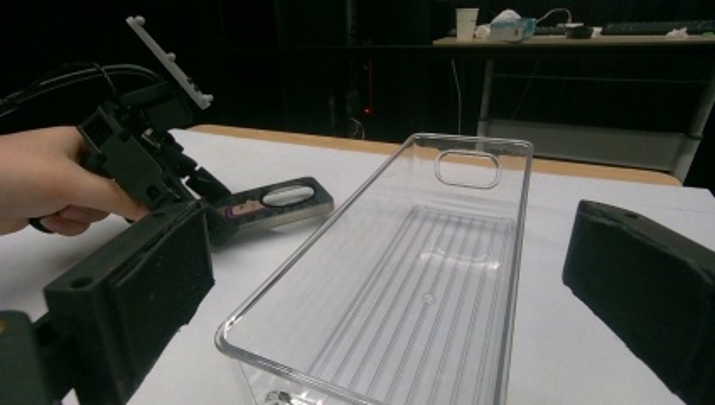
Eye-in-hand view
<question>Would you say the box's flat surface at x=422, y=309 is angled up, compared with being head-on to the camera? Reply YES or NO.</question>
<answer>YES</answer>
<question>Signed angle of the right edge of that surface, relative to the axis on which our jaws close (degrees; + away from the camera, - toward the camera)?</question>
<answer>-3</answer>
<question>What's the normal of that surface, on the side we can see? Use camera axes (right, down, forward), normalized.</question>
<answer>[-0.05, -0.88, -0.48]</answer>
